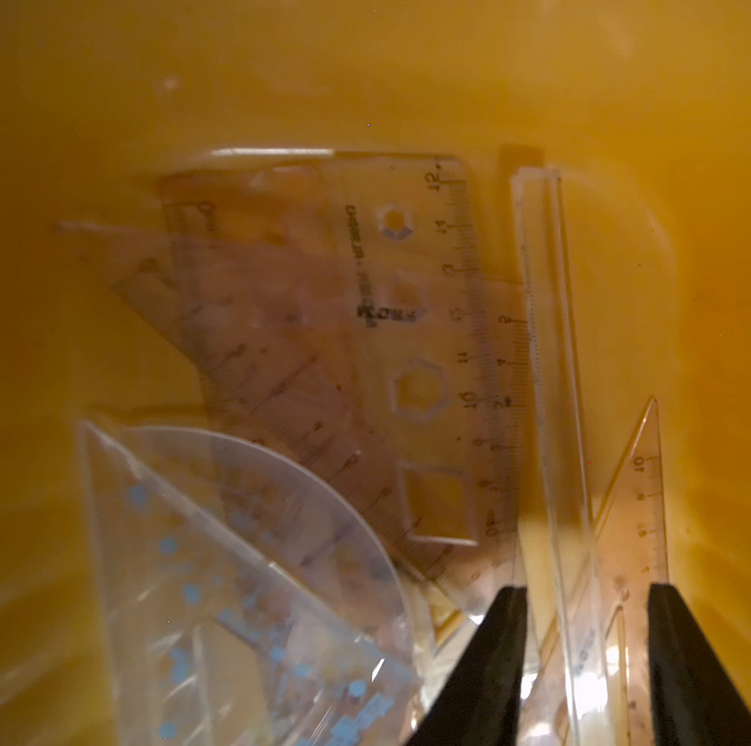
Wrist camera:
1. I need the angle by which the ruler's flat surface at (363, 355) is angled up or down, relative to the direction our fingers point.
23° up.
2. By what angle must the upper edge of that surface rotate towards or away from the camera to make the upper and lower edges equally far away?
Turn it 3° away from the camera.
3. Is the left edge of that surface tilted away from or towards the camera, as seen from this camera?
Away.
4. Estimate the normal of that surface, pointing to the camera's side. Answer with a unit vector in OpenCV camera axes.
x=-0.21, y=0.08, z=-0.97
